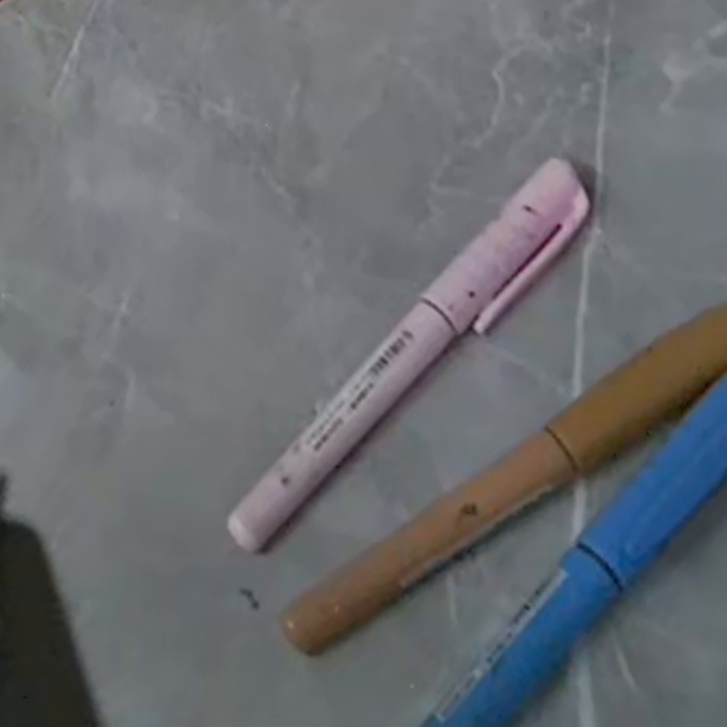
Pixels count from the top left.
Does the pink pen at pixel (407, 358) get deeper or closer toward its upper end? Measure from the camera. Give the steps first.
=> Ends: upper (581, 175); lower (233, 539)
Axis, lower to upper (right, down, forward): (0.69, -0.67, 0.25)
Result: deeper
